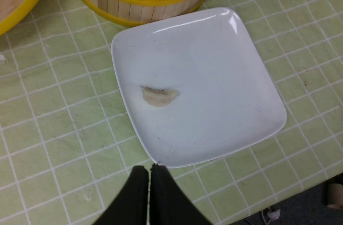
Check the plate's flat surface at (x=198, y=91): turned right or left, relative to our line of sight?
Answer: right
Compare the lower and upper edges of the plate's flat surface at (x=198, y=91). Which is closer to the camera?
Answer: lower
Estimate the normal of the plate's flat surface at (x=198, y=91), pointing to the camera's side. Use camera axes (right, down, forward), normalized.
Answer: [0.21, -0.30, -0.93]
